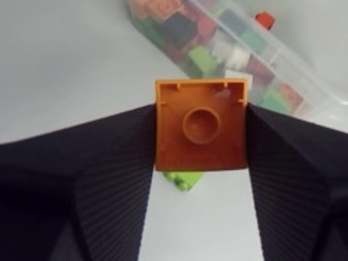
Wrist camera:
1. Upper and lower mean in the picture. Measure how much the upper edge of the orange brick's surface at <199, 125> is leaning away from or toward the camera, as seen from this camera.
toward the camera by 5 degrees
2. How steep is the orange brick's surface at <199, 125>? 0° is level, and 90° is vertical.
26 degrees
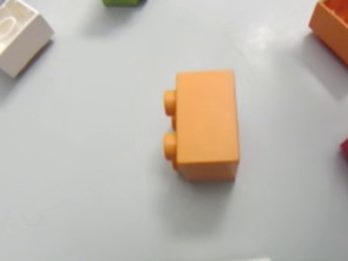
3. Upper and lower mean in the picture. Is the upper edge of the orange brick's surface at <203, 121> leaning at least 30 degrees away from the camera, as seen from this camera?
no
